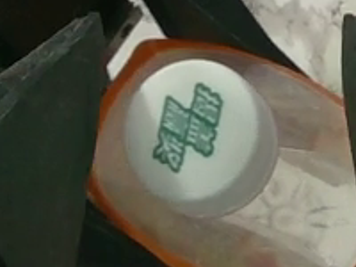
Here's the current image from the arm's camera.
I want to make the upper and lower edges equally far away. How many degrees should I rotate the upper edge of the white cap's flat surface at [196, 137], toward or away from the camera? turn it 1° toward the camera
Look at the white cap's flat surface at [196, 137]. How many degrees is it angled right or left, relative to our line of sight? 17° left
